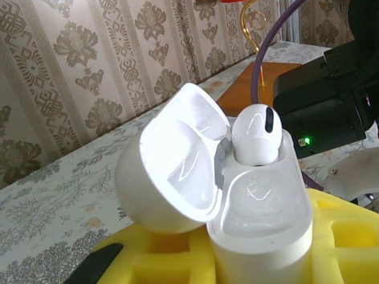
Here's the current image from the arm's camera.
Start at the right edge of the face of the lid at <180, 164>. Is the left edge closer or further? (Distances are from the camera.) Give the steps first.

Normal (right, down, forward): x=0.67, y=-0.51, z=-0.54
Result: closer

